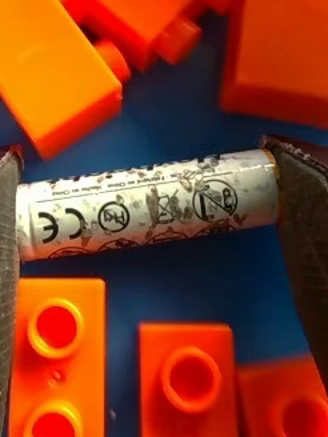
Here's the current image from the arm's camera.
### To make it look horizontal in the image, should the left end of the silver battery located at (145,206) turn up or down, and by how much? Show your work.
Ends: left (16,226); right (278,186)
Result: turn it up by 9°

